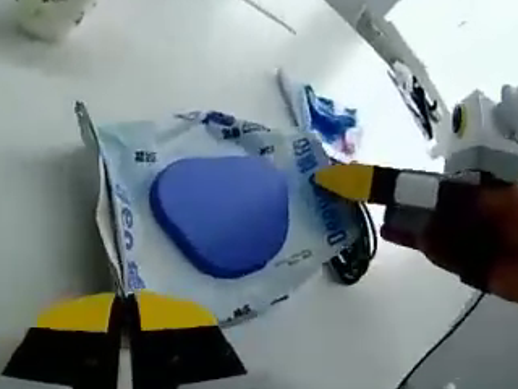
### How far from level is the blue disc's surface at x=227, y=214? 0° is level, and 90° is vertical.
7 degrees

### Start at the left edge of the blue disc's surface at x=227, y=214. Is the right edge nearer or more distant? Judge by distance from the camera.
more distant

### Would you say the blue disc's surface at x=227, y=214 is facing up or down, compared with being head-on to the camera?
up

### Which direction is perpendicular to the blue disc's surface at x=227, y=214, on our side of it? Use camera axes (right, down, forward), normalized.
(0.65, -0.36, -0.67)

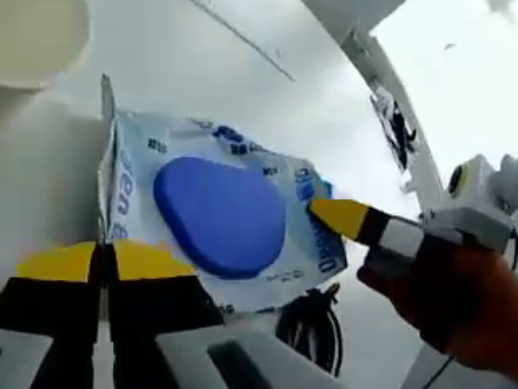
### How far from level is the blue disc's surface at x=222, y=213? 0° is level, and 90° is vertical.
16 degrees

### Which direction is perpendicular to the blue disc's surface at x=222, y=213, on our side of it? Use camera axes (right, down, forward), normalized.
(0.63, -0.35, -0.69)

